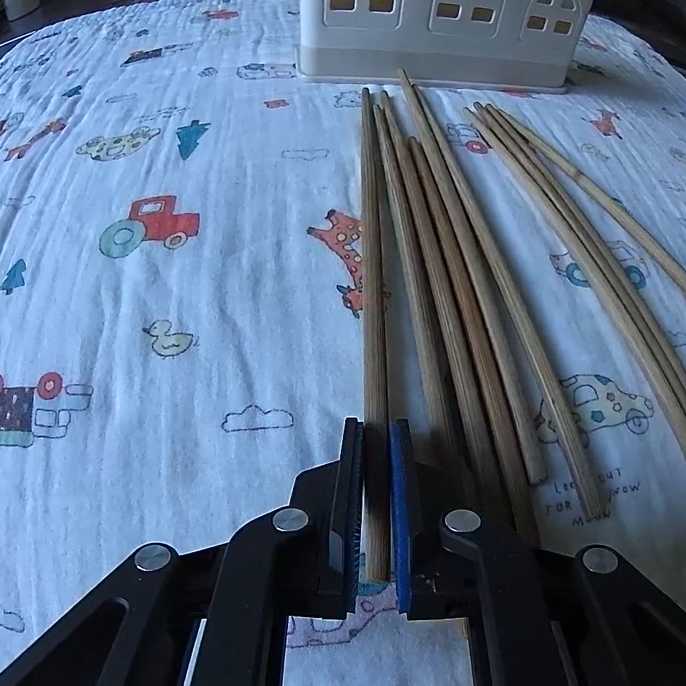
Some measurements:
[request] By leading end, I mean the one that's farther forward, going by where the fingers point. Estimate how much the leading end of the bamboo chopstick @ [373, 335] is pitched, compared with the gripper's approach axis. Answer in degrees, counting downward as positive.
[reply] -42
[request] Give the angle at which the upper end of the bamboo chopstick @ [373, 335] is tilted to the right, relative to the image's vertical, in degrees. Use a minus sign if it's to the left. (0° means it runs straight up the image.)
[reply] -1
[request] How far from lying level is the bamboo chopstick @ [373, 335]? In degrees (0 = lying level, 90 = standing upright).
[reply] 0 degrees
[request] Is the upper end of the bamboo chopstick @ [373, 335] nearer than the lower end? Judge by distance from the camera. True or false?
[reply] False
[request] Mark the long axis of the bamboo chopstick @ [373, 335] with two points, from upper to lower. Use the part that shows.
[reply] [368, 89] and [380, 581]
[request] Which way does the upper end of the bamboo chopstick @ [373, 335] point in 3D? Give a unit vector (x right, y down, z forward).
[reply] (0.01, -0.87, 0.50)
